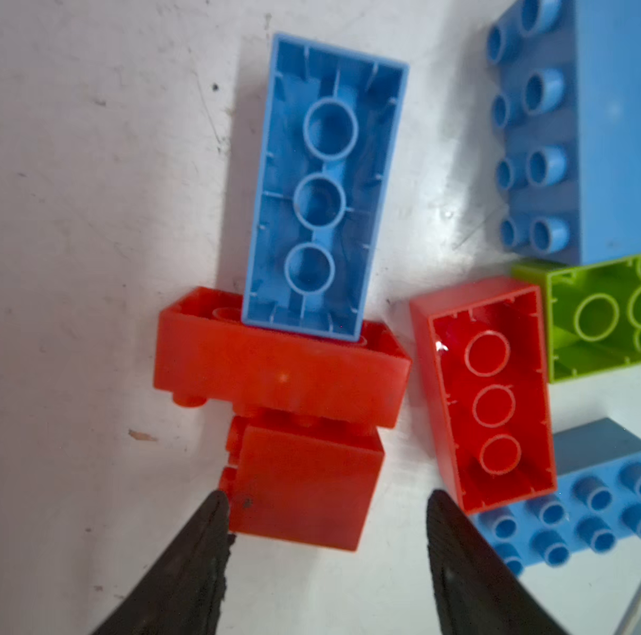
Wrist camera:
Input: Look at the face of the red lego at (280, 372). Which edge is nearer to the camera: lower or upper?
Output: Upper.
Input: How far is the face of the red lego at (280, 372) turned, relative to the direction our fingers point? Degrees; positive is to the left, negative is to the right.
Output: -3
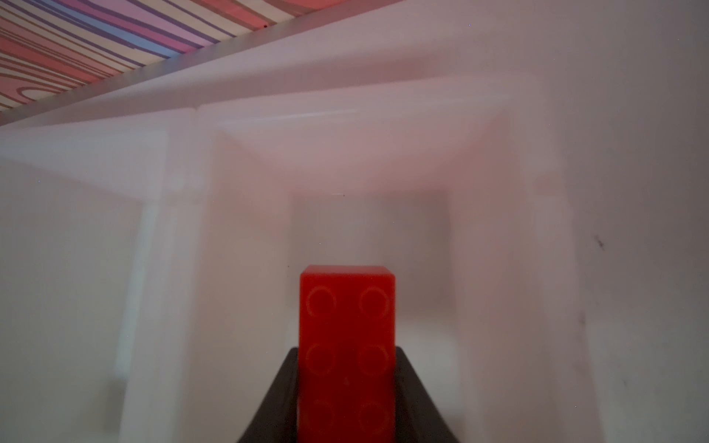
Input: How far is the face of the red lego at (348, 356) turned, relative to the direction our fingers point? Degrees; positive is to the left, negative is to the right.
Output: 2
